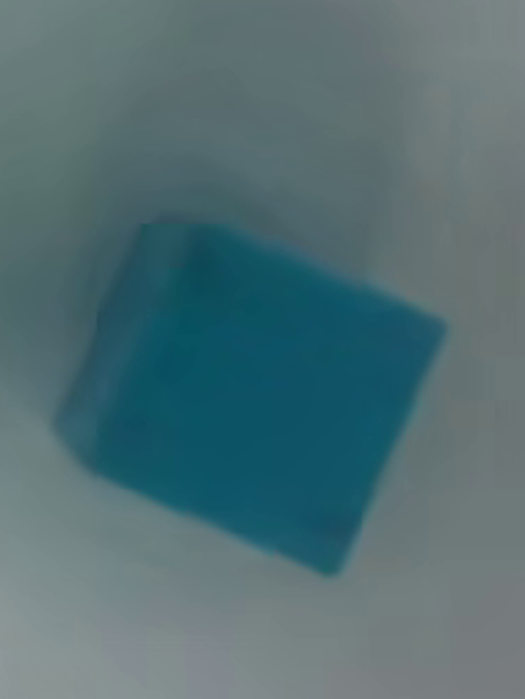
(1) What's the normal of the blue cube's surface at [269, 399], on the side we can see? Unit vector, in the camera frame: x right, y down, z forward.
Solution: [0.22, 0.11, -0.97]
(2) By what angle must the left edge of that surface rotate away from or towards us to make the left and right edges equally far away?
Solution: turn it 13 degrees away from us
